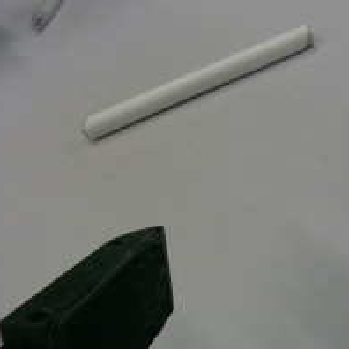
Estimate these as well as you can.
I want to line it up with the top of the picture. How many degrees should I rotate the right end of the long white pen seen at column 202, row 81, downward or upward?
turn it downward by 23°
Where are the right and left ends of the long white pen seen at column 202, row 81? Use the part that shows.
column 312, row 34 and column 84, row 131
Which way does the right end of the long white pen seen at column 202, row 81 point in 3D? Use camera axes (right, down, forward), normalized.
(0.88, -0.42, -0.25)
